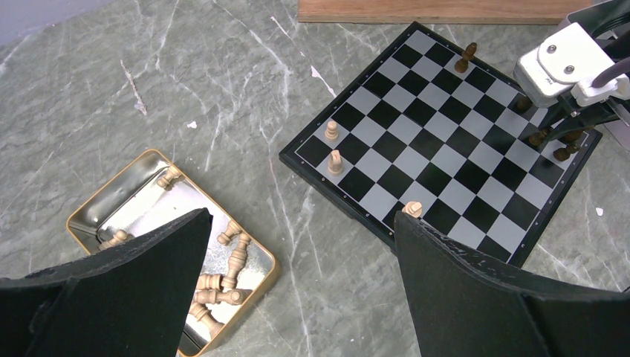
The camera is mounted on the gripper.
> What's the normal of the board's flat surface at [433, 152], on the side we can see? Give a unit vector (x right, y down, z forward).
(0.00, -0.37, -0.93)
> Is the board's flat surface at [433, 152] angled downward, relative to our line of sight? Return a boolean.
false
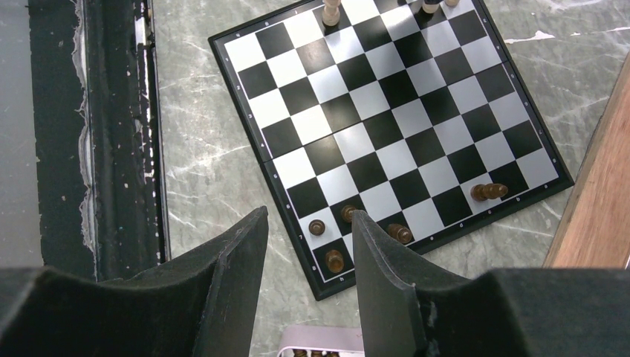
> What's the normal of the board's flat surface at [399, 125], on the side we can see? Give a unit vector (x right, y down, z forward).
(0.00, -0.09, -1.00)
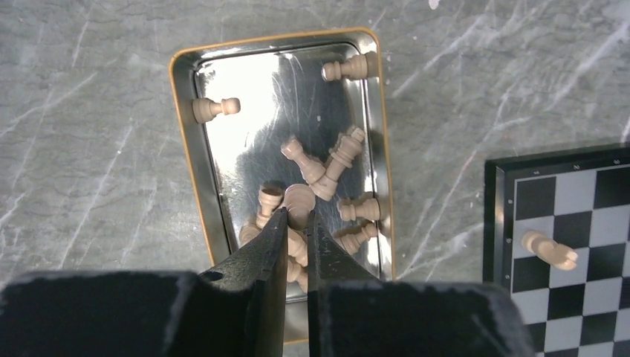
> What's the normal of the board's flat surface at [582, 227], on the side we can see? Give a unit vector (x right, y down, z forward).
(0.08, 0.22, -0.97)
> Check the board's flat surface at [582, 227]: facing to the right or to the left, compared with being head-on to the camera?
right
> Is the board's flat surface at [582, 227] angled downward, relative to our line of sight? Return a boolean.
true
